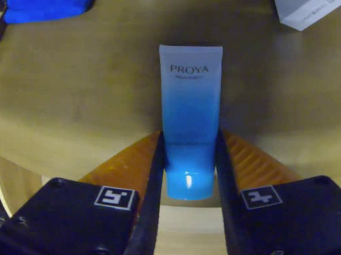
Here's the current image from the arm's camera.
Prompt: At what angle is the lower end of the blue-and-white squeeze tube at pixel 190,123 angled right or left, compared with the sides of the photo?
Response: right by 1 degree

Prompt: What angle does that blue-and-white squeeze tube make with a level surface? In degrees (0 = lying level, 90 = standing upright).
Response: 19 degrees

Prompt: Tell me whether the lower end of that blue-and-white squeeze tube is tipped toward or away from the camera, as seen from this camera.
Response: away from the camera

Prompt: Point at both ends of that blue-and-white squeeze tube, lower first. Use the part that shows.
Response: 191,199 and 190,45

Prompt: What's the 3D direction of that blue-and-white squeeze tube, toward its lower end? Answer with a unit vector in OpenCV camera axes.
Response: [0.01, 0.96, 0.28]

